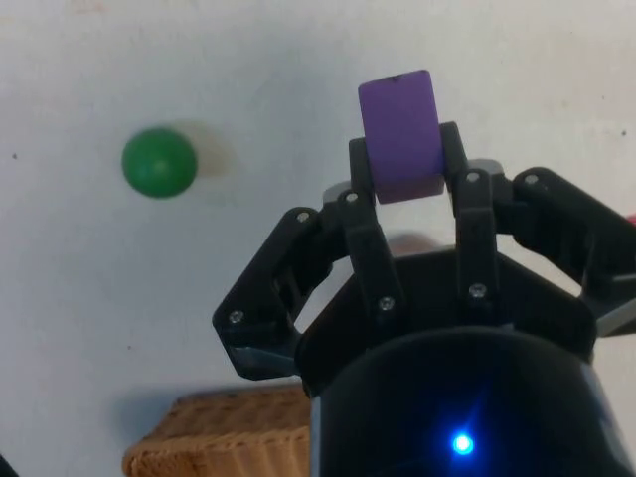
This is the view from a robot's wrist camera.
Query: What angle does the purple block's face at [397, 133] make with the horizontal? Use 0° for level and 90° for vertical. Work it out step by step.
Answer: Normal (right, down, forward): x=-0.18, y=0.04, z=-0.98
Up: x=0.00, y=0.60, z=-0.80
Result: 36°
